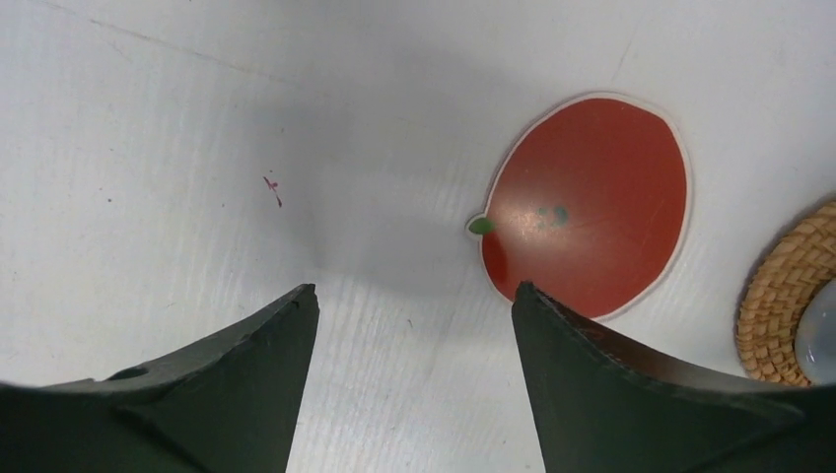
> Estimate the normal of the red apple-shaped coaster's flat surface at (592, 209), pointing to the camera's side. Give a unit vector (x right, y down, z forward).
[0.04, 0.30, -0.95]
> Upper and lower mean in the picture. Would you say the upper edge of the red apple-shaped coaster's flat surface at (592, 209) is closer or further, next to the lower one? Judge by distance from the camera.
closer
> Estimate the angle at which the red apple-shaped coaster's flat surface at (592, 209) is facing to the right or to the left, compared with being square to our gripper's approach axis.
3° to the right
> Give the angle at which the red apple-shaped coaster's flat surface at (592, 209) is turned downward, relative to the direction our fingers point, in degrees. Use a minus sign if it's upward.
-32
